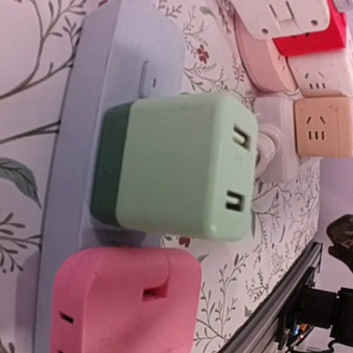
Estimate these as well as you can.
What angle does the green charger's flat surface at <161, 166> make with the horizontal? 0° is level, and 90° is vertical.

89°.

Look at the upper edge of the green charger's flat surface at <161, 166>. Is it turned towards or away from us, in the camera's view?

Away.

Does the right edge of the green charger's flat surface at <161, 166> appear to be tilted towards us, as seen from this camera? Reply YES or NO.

YES

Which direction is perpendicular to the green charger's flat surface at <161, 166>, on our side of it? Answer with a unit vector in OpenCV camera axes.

x=-0.56, y=-0.15, z=-0.81

